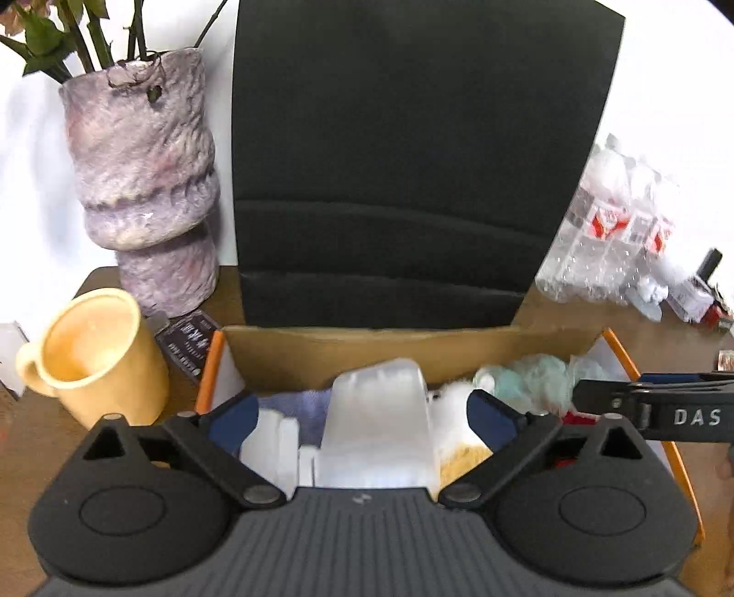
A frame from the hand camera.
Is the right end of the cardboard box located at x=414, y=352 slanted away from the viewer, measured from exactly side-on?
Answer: yes
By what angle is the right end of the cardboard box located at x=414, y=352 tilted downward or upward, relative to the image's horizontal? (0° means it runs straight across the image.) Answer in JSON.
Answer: {"direction": "up", "degrees": 4}
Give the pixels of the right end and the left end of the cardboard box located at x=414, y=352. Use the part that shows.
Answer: x=602, y=335 and x=224, y=360
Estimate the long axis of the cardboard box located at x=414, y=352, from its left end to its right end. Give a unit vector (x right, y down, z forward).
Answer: (0.99, -0.04, 0.10)
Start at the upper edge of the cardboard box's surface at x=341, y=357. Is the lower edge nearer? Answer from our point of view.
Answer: no
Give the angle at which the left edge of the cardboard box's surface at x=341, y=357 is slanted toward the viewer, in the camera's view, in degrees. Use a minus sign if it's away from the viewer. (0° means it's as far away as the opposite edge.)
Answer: 4
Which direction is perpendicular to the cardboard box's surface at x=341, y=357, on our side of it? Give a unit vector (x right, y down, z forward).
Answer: (0.11, 0.61, -0.79)
